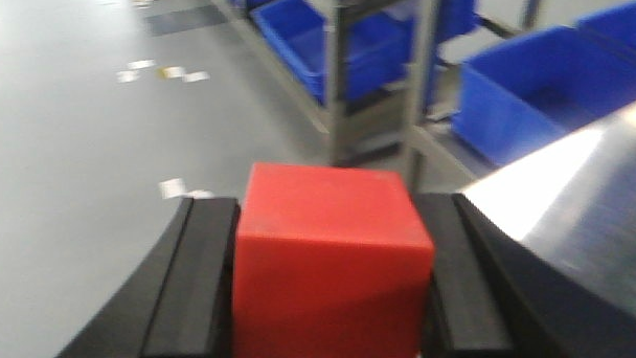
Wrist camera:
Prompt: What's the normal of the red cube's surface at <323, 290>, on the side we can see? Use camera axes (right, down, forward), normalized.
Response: [0.03, 0.52, -0.85]

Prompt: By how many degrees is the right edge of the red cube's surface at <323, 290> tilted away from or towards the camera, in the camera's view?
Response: away from the camera by 3 deg

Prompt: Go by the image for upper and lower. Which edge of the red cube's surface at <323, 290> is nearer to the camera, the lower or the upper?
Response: the upper edge

